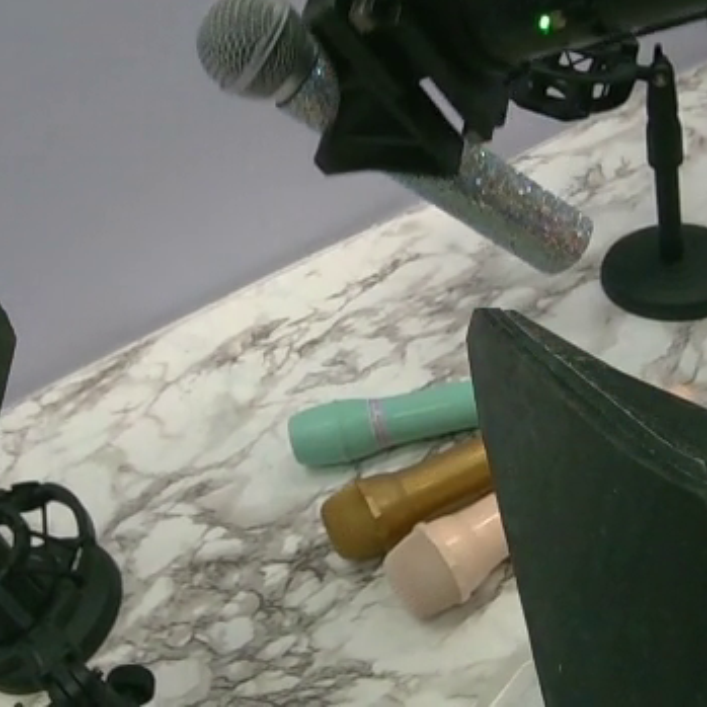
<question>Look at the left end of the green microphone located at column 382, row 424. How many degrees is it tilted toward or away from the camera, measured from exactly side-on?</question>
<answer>toward the camera by 2 deg</answer>
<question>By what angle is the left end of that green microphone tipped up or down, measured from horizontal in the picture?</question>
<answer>down by 12 deg</answer>
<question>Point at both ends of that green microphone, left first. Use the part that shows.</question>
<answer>column 290, row 444 and column 476, row 403</answer>
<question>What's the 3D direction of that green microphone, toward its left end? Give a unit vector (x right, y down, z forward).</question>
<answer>[-0.98, 0.22, -0.02]</answer>
